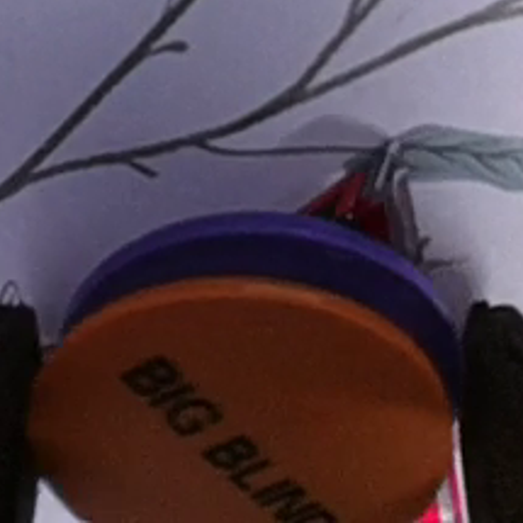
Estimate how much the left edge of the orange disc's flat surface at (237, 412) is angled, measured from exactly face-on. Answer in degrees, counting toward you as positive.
-6
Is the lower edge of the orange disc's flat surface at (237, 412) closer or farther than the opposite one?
Farther
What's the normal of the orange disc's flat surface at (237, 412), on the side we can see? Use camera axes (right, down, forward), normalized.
x=-0.05, y=0.55, z=-0.83
